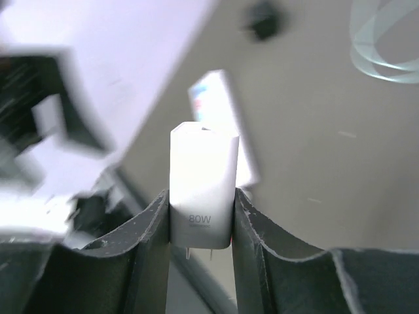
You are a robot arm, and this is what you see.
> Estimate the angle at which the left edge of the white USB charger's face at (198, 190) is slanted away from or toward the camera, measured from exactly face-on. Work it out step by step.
Normal (right, down, forward): x=-0.02, y=0.18, z=-0.98
Result: away by 4°
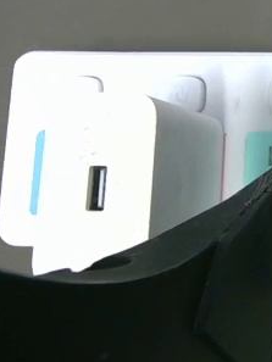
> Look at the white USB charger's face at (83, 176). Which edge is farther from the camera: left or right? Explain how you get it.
Normal (right, down, forward): x=-0.54, y=-0.01, z=-0.84
Result: left
